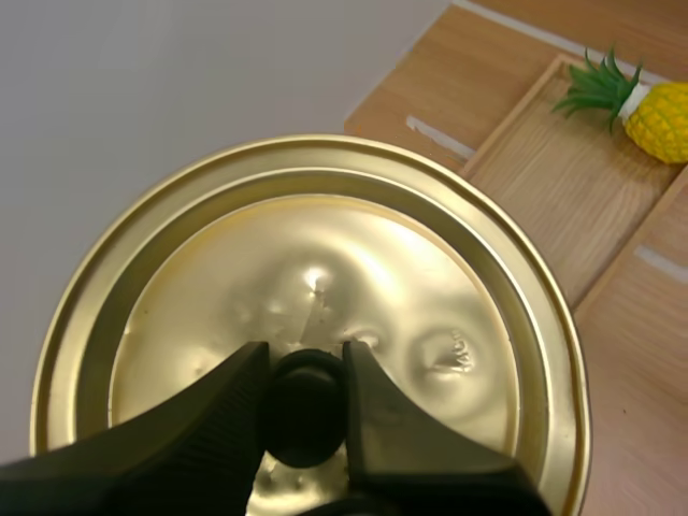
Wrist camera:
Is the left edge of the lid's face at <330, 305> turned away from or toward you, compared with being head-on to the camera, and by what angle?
away from me by 5 degrees
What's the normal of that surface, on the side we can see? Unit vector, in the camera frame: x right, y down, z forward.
(-0.05, -0.12, -0.99)
